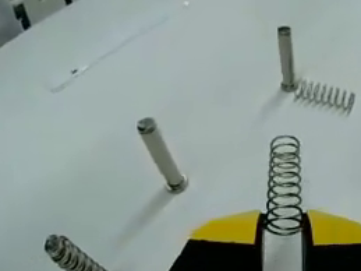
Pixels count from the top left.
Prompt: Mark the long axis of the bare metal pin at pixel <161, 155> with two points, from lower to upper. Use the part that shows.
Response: <181, 191> and <142, 118>

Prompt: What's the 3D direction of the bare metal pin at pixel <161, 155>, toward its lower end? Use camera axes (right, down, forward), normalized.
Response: (0.30, 0.71, 0.64)

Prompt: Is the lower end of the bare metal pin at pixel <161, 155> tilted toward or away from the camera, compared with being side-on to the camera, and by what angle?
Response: Away by 43 degrees.

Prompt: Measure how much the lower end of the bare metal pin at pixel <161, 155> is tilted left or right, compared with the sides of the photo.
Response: Right by 28 degrees.

